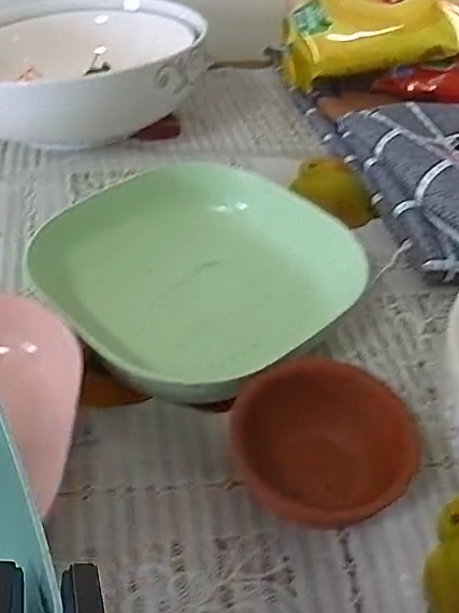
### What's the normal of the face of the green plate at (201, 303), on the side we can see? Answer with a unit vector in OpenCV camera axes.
x=0.06, y=-0.74, z=-0.67

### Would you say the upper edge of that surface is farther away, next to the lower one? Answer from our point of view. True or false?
true

